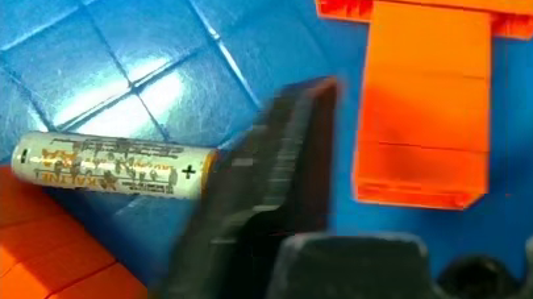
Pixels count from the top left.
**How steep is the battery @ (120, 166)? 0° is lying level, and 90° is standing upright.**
2°.

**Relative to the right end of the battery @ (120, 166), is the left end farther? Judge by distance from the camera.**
Yep.

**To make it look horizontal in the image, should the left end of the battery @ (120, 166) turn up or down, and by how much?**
Turn it 7° down.

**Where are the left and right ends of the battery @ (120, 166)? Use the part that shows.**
(13, 153) and (212, 177)

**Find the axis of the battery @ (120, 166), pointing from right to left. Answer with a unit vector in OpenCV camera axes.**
x=-0.98, y=-0.14, z=0.14

